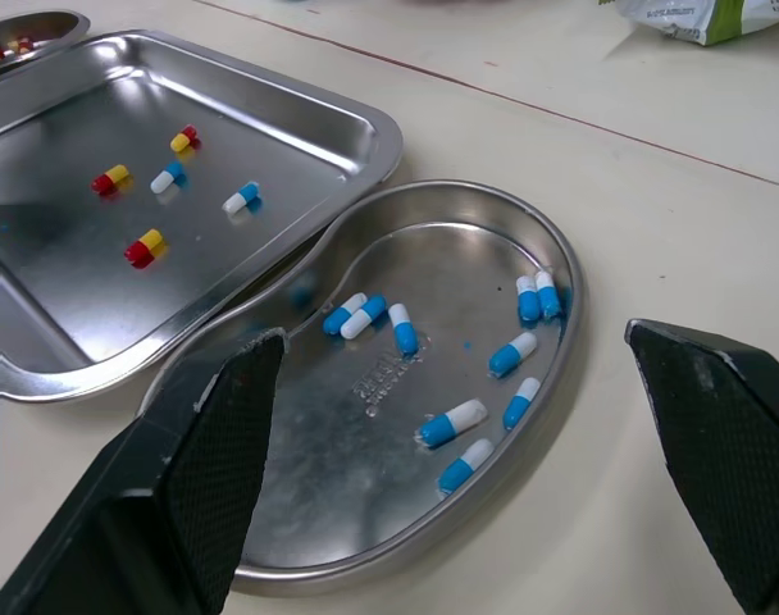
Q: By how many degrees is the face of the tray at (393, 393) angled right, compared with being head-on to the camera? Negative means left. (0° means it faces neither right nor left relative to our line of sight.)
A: -8
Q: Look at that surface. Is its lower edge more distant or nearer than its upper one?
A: Nearer.
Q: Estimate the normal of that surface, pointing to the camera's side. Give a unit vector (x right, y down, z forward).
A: [-0.13, -0.64, -0.76]
